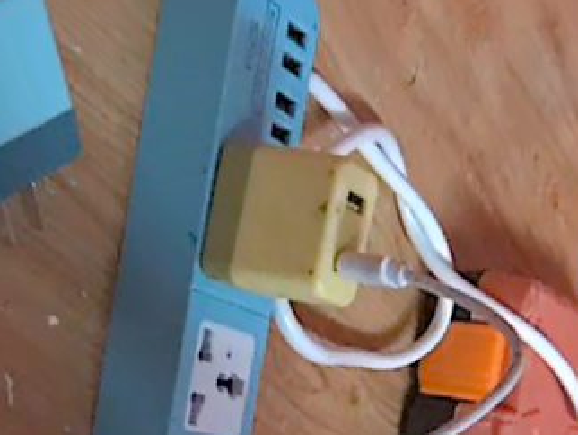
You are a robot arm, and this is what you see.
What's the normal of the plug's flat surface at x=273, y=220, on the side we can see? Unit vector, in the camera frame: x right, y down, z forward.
x=-0.49, y=-0.19, z=-0.85
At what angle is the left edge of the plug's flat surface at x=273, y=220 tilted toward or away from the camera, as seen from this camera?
Away by 31°
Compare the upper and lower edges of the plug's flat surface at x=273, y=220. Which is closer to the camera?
Lower
